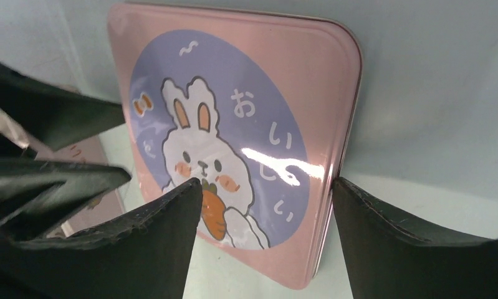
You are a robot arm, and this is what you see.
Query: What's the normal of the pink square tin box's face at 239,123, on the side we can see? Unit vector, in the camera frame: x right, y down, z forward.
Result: [-0.55, 0.38, -0.74]
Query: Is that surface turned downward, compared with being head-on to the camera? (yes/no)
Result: yes
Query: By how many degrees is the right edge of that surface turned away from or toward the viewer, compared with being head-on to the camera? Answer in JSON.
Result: {"direction": "toward", "degrees": 38}
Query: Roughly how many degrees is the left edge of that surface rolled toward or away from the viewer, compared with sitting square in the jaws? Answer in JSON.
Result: {"direction": "away", "degrees": 30}
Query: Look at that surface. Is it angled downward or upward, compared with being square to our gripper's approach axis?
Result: up
